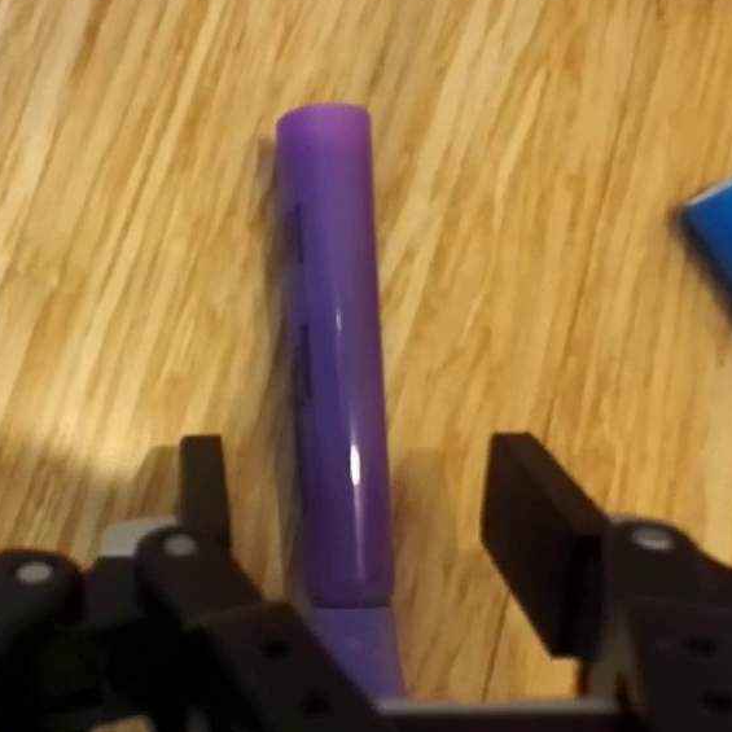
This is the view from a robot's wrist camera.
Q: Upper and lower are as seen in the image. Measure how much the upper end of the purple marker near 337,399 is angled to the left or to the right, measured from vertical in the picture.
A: 2 degrees left
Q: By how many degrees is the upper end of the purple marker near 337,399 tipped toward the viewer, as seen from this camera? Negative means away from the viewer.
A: -2
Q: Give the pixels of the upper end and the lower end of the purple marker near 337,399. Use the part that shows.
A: 327,103 and 348,697
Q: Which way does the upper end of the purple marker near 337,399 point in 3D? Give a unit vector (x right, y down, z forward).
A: [-0.04, -1.00, 0.07]
